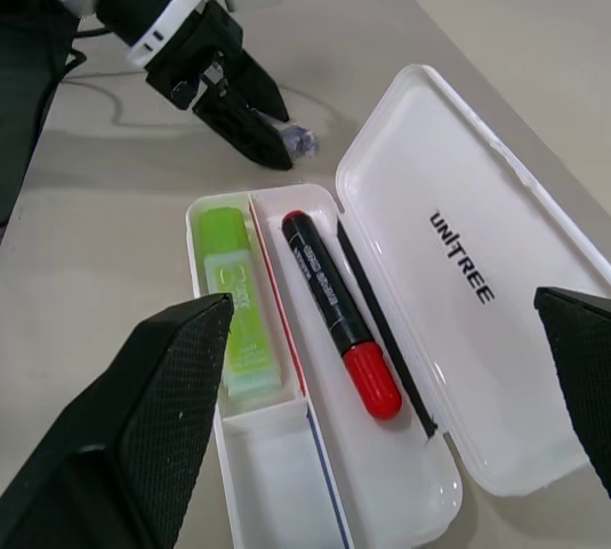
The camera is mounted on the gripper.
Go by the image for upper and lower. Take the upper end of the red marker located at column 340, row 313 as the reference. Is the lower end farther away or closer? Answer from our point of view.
Closer

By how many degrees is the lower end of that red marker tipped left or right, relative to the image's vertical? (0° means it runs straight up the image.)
Right by 26 degrees

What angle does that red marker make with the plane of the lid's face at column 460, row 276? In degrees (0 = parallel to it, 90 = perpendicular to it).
5 degrees

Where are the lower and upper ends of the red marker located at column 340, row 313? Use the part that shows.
column 391, row 418 and column 291, row 212

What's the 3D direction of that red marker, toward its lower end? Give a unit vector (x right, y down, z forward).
(0.34, 0.74, -0.57)

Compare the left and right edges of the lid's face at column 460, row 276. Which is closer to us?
Right

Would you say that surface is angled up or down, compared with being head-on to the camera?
Up

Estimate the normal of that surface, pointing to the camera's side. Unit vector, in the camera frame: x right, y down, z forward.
(-0.85, -0.14, -0.51)

